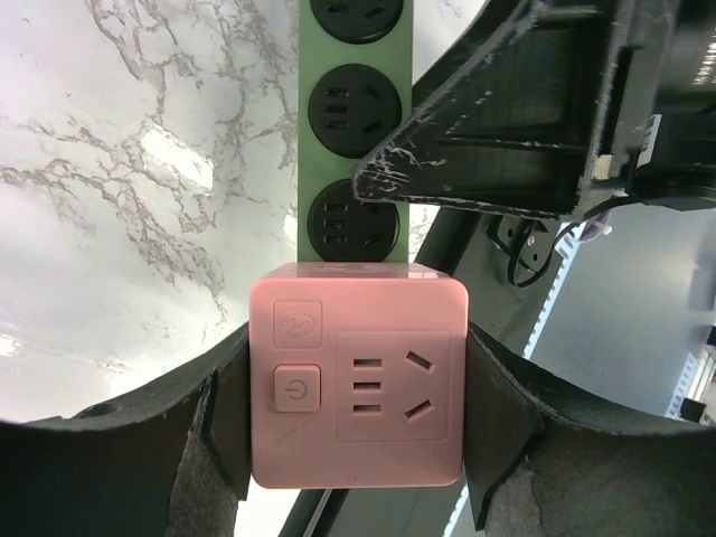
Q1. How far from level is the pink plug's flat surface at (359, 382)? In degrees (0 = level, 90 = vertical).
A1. 30°

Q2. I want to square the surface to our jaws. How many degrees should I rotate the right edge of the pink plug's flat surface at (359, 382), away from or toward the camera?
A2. turn it 4° toward the camera

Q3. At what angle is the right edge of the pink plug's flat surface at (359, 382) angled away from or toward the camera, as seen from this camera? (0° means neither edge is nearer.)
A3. 4° away

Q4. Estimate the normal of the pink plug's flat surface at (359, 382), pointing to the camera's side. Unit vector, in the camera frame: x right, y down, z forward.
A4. [0.06, 0.02, -1.00]

